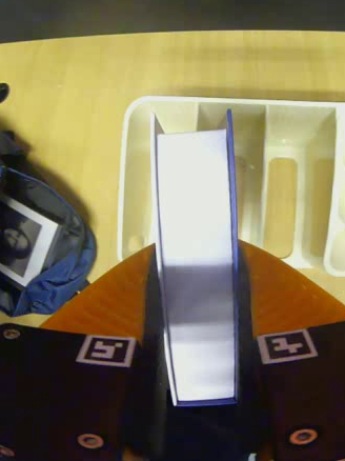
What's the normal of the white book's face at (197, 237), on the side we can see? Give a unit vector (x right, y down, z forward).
(-0.11, 0.09, -0.99)
